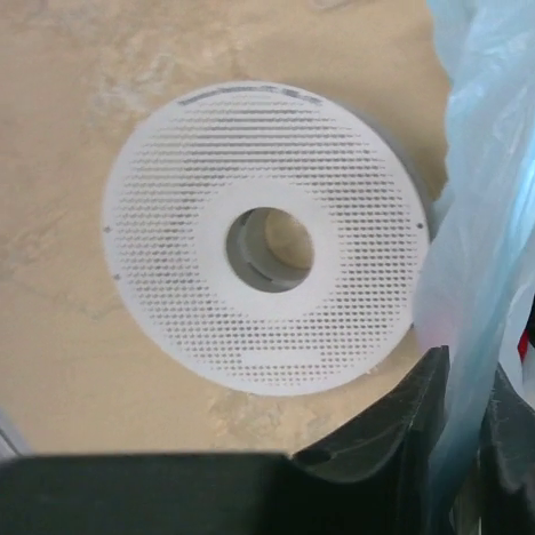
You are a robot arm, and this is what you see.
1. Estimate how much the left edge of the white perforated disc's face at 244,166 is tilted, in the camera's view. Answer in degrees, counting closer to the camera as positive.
-22
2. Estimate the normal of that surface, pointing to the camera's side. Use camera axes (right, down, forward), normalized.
(-0.34, 0.24, -0.91)
